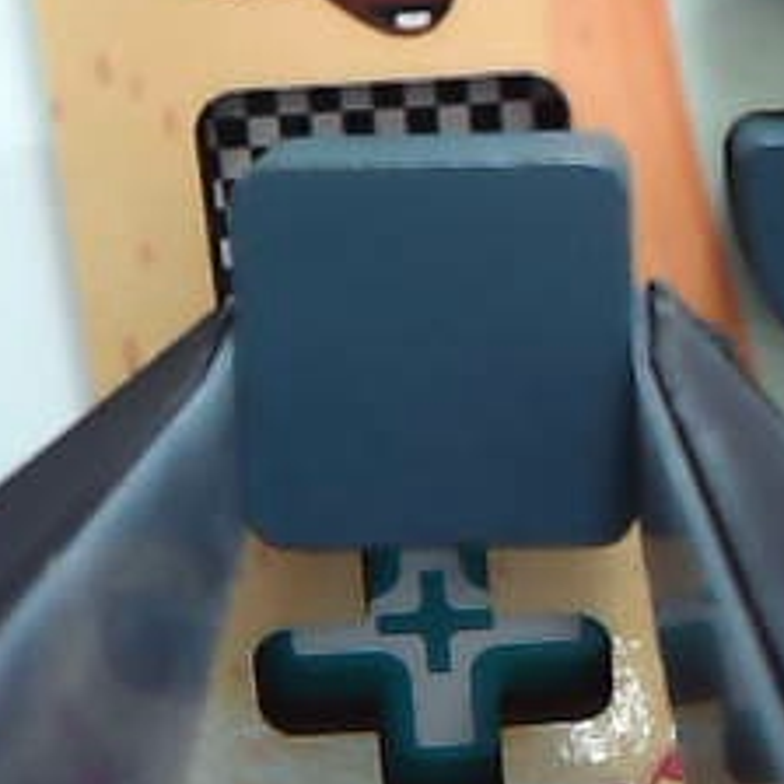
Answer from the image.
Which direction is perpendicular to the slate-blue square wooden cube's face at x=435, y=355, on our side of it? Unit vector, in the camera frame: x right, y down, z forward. [-0.12, 0.33, -0.94]
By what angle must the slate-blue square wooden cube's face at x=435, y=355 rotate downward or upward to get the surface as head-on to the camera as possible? Turn it up by 18°.
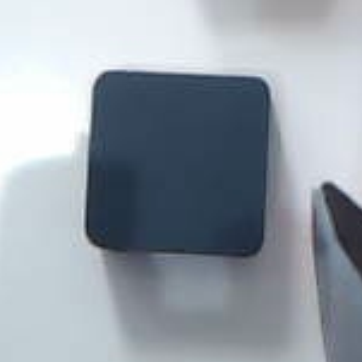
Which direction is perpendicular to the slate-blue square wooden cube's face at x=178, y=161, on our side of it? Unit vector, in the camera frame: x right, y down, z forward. [-0.08, 0.09, -0.99]
